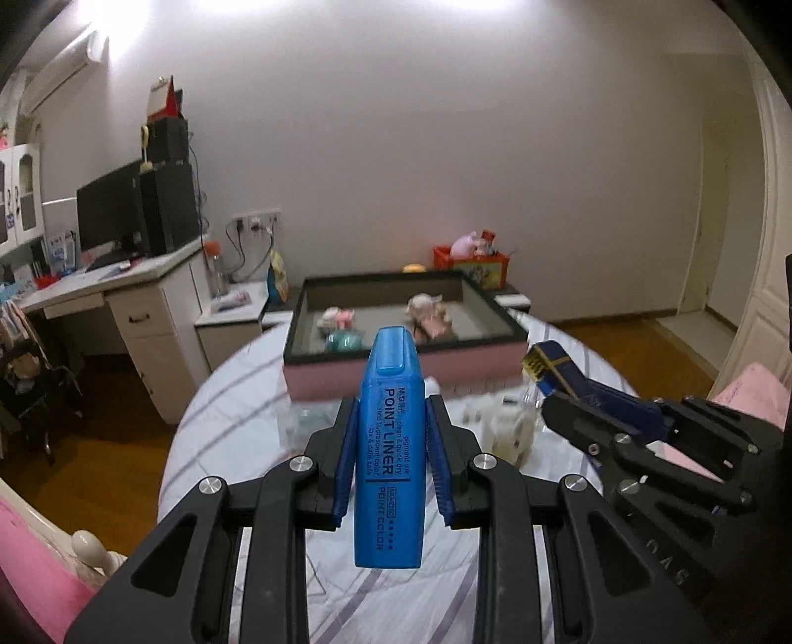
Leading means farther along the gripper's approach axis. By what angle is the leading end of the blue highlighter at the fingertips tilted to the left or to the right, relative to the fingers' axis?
3° right
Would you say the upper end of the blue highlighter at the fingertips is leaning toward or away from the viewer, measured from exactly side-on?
Away
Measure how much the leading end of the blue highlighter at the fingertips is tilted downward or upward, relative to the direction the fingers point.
36° up
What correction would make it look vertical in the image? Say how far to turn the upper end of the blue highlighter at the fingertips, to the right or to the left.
Turn it 2° left
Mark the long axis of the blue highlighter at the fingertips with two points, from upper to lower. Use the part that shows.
394,326 and 387,569
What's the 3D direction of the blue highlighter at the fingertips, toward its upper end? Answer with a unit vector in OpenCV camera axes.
x=0.02, y=-0.77, z=0.64
